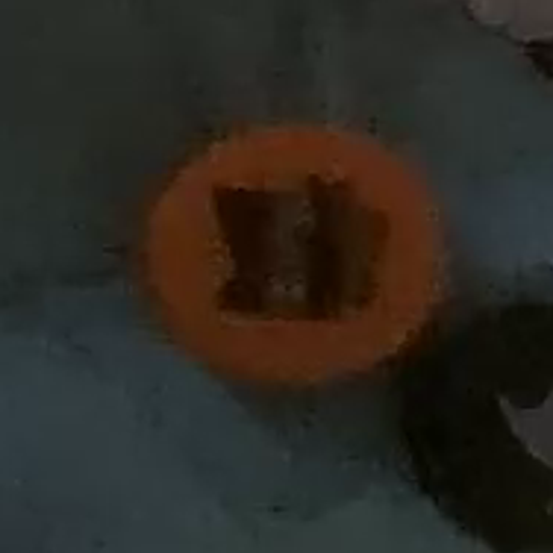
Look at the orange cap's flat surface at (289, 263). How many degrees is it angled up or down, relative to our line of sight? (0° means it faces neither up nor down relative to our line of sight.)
4° down
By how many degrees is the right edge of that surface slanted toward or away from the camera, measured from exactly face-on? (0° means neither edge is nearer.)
7° away
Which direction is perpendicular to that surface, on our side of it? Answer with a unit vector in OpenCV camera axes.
[0.12, 0.07, -0.99]
